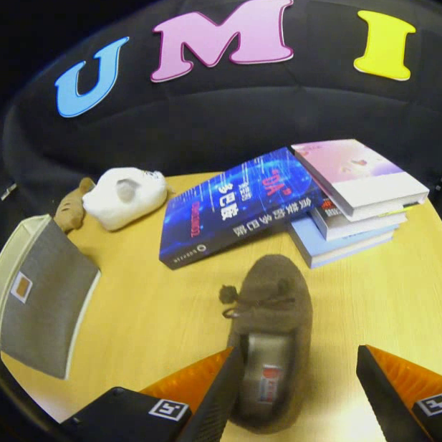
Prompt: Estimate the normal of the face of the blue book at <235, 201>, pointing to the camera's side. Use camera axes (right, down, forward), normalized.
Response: x=-0.48, y=-0.64, z=-0.60

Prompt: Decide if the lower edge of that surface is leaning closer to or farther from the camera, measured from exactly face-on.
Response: Closer

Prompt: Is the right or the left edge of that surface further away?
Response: Left

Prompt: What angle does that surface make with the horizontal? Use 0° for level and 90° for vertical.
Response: 15 deg

